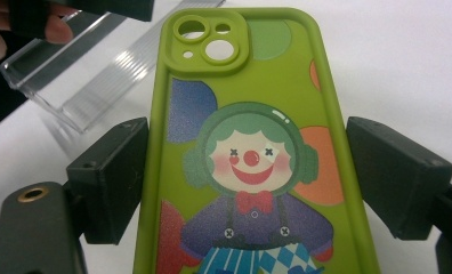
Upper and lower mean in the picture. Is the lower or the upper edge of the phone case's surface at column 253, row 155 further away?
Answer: The upper edge.
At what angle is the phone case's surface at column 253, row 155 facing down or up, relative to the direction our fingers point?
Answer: Up by 43 degrees.
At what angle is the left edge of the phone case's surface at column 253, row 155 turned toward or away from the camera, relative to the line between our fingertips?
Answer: 0 degrees.
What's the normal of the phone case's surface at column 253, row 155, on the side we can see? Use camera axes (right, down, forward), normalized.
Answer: x=0.01, y=-0.42, z=-0.91
